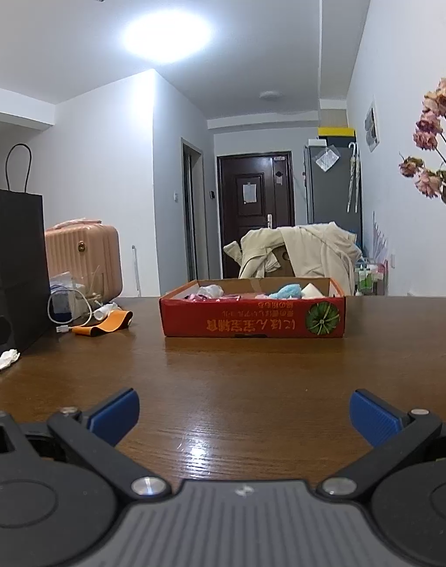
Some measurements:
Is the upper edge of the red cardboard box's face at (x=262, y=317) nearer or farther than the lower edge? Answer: Nearer
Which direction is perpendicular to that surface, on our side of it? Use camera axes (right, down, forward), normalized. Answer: x=-0.21, y=0.20, z=-0.96
